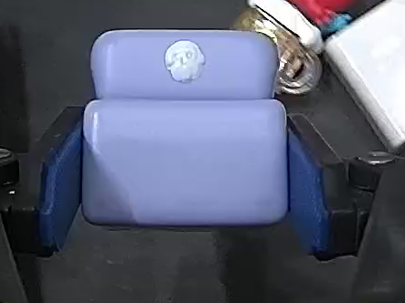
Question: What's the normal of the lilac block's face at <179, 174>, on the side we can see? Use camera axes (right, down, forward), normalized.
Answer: [-0.02, 0.13, -0.99]

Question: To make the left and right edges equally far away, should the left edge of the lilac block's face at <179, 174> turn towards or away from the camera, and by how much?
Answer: turn it 3° towards the camera

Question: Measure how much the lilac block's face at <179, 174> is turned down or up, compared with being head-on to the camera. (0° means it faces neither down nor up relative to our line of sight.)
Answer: 10° down

